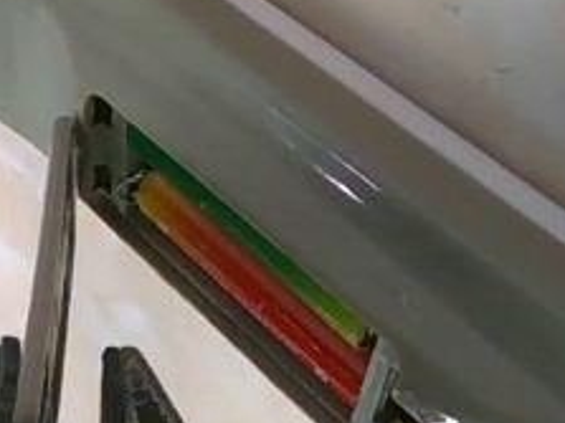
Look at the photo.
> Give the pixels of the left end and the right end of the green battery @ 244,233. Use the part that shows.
125,130 and 367,339
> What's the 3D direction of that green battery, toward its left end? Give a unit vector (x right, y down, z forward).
[-0.68, -0.56, 0.47]
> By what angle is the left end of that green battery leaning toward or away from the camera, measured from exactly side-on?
away by 29 degrees
